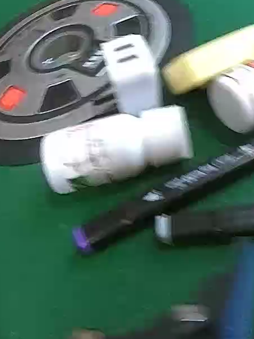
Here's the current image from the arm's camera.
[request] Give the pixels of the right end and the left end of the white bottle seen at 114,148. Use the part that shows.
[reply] 188,128 and 42,169
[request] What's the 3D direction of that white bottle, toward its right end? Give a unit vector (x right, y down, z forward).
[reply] x=0.96, y=-0.27, z=-0.02
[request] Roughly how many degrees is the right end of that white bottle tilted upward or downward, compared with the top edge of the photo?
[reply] 16 deg upward
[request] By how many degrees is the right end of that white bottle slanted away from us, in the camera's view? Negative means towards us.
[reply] -2
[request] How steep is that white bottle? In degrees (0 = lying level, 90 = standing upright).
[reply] 5 deg
